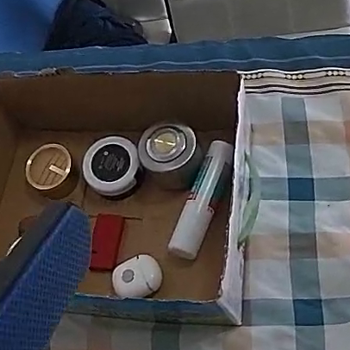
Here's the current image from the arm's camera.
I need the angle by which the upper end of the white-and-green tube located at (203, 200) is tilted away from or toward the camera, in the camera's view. 17° away
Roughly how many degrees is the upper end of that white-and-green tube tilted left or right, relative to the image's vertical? 23° right
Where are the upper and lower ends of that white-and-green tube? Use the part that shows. (228, 142) and (178, 257)
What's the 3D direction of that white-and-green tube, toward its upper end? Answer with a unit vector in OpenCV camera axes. [0.41, -0.86, 0.31]
